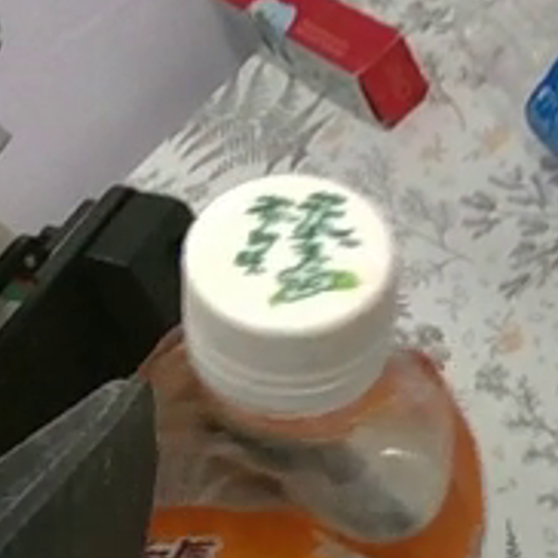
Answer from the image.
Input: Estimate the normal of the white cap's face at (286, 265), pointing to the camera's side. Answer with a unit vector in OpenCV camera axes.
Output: x=-0.07, y=-0.60, z=-0.80
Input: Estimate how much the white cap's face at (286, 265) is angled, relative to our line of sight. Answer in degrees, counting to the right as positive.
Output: -5
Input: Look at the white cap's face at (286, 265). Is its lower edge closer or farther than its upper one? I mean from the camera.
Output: closer
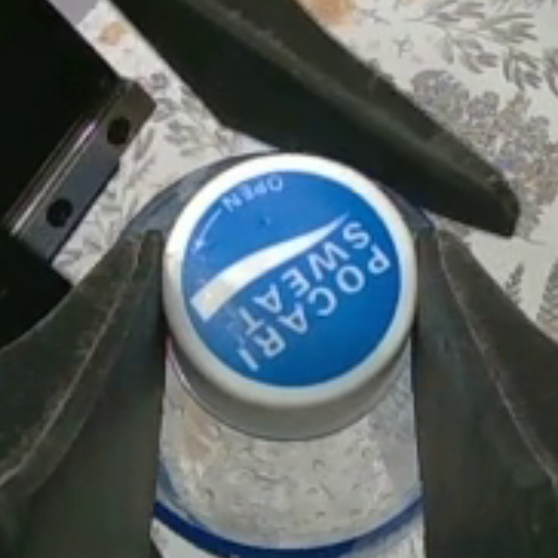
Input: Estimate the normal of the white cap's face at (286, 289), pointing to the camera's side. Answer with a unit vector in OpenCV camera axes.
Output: x=0.02, y=-0.20, z=-0.98
